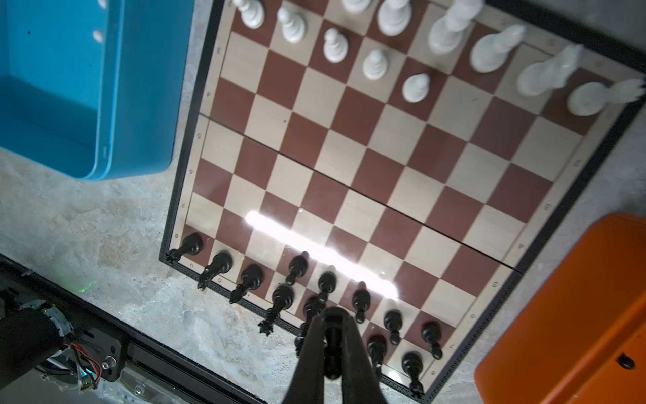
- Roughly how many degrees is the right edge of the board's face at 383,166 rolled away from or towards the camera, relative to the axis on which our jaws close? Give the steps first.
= Normal (right, down, forward): (-0.20, 0.23, -0.95)
Line between the fingertips: (1.00, 0.00, -0.03)
Result: Towards by 10°
